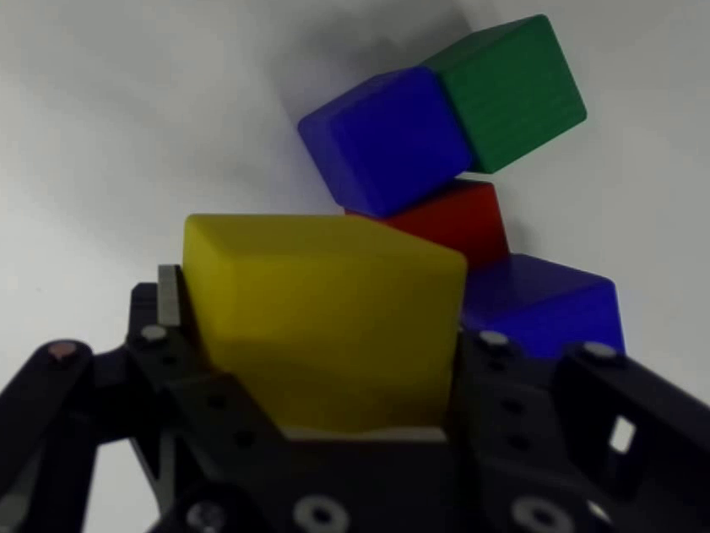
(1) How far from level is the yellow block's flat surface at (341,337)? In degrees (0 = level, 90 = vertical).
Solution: 4 deg
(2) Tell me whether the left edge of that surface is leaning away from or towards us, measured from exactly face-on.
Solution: Towards us
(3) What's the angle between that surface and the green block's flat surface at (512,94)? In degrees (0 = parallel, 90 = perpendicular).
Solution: 4 deg
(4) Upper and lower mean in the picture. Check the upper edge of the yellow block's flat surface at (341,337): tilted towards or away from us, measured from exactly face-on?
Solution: Towards us
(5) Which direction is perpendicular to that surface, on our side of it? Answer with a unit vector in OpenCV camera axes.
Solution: x=0.32, y=0.25, z=-0.91
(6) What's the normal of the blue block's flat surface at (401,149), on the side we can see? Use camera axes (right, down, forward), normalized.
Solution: x=0.39, y=0.21, z=-0.90
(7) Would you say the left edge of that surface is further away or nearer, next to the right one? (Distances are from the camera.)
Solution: Nearer
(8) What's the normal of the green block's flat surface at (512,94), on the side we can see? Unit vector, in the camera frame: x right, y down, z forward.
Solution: x=0.39, y=0.22, z=-0.90
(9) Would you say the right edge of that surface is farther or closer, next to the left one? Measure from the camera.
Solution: Farther
